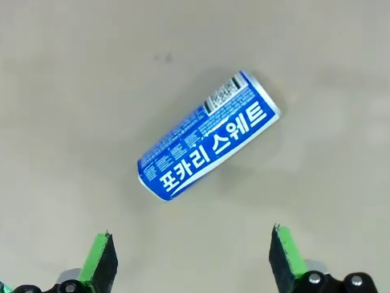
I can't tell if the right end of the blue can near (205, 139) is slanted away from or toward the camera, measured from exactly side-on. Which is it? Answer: toward the camera
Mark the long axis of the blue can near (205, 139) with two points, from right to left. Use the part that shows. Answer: (263, 88) and (146, 189)
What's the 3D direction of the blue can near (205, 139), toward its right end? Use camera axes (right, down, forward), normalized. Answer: (0.72, -0.63, -0.30)
